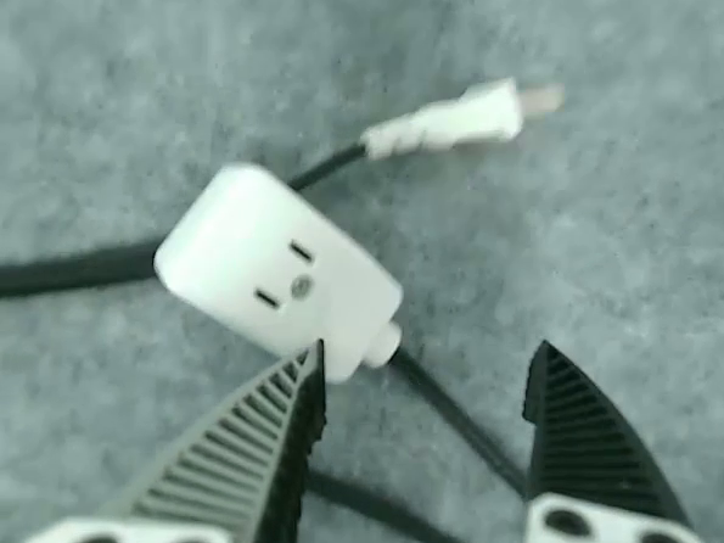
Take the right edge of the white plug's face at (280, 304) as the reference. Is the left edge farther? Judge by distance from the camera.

no

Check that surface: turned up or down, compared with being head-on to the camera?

down

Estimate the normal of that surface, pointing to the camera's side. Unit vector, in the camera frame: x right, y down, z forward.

[0.51, 0.12, -0.85]

